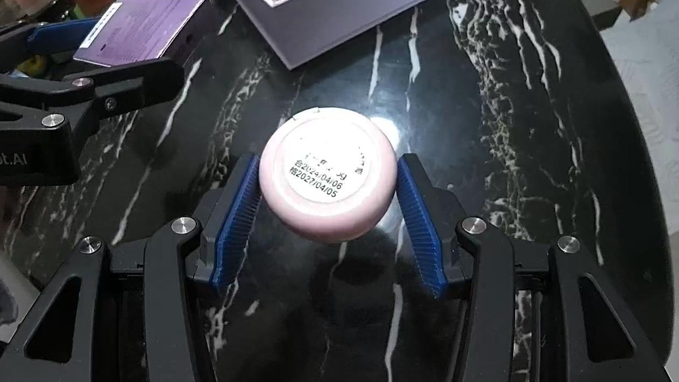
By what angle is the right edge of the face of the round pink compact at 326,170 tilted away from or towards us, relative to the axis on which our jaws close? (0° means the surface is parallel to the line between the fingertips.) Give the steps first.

Normal (right, down, forward): [-0.08, -0.30, -0.95]
Line between the fingertips: [1.00, 0.00, 0.03]
Result: 6 degrees towards

